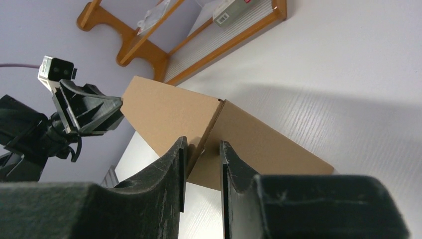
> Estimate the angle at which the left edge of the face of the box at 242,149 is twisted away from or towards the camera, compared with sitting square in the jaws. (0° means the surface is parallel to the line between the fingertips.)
33 degrees towards the camera.
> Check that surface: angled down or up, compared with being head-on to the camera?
Down.
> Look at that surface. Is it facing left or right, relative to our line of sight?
Right.
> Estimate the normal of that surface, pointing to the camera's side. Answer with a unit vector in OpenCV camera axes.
(0.53, 0.12, -0.84)
